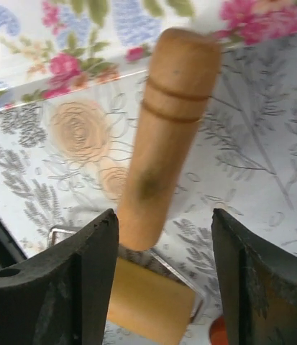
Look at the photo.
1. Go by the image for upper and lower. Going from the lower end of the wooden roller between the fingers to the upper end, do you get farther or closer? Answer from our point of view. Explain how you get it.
Ends: upper 194,32; lower 133,249
Axis, lower to upper (right, down, forward): x=0.22, y=-0.82, z=-0.53
Result: Closer.
